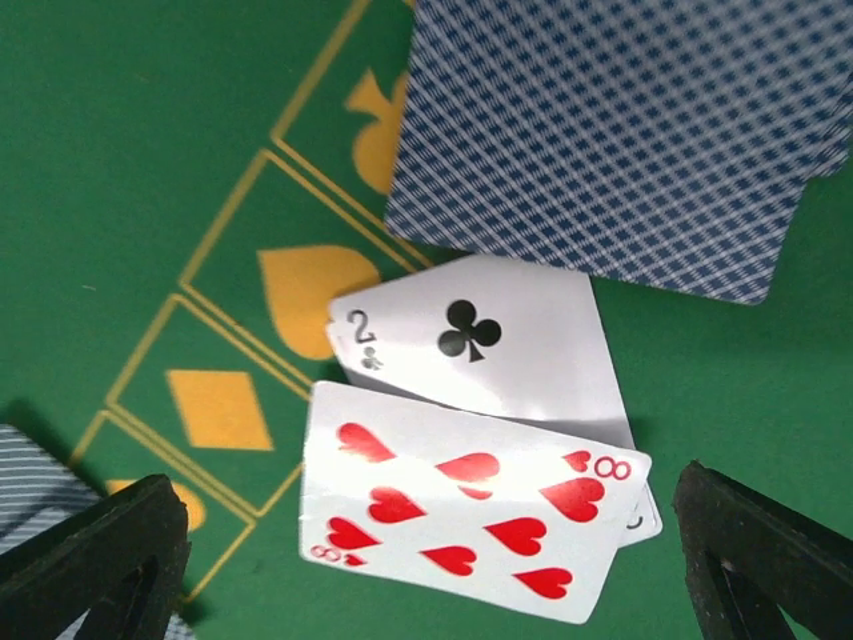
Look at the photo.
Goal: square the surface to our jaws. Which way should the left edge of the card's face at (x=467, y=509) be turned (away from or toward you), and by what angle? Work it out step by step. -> Normal (right, down, forward): [-0.14, 0.32, -0.94]
Line between the fingertips: [1.00, -0.01, -0.01]
Result: turn it toward me by 8°
